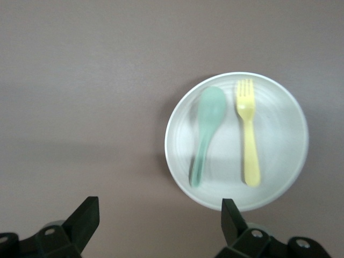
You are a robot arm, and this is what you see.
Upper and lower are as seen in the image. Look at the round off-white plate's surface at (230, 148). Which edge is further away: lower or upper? the lower edge
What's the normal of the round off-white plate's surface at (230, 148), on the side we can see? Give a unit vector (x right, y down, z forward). x=-0.02, y=0.16, z=-0.99
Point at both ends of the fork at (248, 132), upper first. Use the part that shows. (243, 79) and (253, 186)
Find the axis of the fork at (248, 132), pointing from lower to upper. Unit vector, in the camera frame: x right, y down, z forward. x=-0.15, y=-0.98, z=-0.15
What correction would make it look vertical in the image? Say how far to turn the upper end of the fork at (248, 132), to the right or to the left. turn it to the right by 5°
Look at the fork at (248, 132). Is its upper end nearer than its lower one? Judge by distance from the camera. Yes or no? yes
